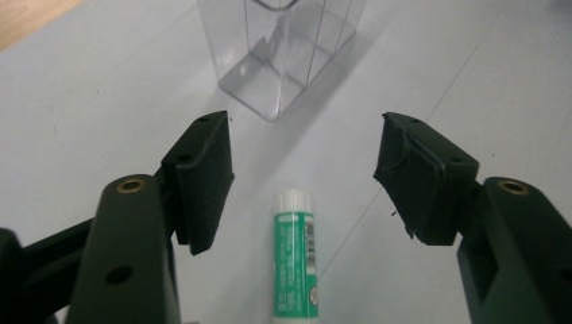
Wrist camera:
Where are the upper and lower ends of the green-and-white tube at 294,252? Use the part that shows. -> 292,189 and 295,323
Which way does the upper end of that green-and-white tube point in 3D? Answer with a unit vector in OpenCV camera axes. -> x=-0.01, y=-0.91, z=0.42
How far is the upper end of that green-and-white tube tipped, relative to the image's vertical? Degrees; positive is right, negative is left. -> -1
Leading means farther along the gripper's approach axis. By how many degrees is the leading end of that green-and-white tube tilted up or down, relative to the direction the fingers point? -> Up by 48°.
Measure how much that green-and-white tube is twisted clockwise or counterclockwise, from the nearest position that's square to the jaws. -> Counterclockwise by 1°.
